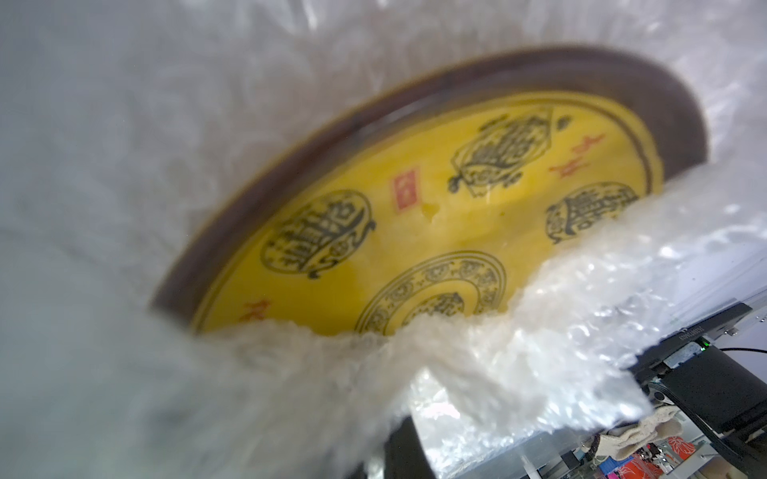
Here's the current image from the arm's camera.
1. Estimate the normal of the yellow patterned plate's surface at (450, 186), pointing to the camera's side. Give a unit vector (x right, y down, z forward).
[0.25, 0.65, -0.72]
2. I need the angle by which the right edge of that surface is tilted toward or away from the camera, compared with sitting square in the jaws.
Away from the camera by 14 deg.
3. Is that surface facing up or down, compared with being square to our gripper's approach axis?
Down.
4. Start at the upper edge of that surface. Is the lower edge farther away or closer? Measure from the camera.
Farther away.
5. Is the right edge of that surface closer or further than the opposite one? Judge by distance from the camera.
Further.
